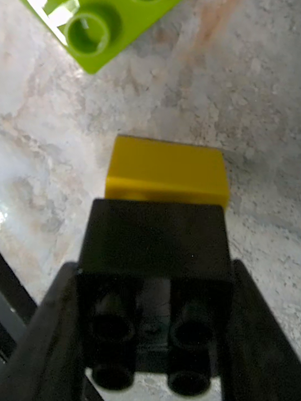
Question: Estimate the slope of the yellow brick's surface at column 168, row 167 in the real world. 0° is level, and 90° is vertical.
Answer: 82 deg

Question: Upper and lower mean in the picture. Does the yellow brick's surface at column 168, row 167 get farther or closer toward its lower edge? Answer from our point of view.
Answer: closer

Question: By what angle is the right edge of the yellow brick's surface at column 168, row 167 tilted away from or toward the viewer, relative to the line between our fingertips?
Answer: away by 6 deg

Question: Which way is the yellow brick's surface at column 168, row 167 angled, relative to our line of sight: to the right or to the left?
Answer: right

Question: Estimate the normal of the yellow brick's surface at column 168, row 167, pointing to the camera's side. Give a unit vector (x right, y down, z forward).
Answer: [0.11, -0.64, -0.76]

